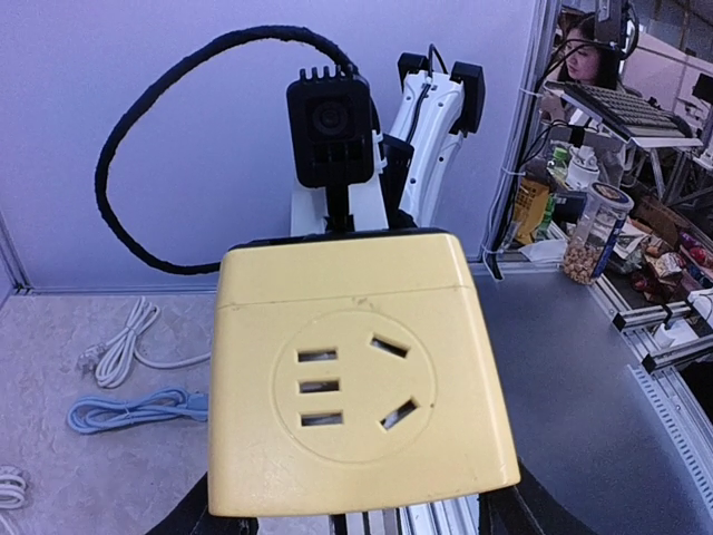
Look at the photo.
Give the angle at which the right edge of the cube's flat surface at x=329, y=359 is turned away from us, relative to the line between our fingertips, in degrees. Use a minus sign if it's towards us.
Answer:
2
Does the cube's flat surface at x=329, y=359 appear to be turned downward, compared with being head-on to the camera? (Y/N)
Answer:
N
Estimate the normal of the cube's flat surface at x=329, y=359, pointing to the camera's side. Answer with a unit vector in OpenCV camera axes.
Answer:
x=0.01, y=-0.52, z=-0.86
